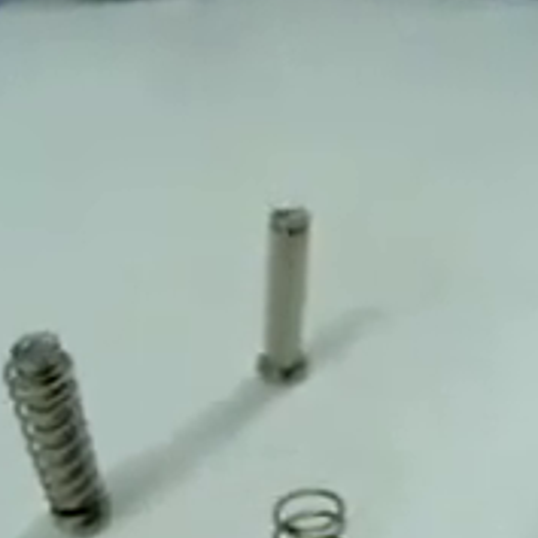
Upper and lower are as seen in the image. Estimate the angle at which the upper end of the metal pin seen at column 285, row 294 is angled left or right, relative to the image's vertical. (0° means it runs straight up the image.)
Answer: Right by 3°
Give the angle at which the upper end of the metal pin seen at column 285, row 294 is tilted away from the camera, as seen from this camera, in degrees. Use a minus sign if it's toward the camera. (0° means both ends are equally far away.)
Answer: -35
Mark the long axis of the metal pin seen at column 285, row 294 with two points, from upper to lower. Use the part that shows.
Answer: column 290, row 207 and column 281, row 382
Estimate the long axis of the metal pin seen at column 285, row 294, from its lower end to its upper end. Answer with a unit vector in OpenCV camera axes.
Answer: x=0.03, y=-0.85, z=-0.53
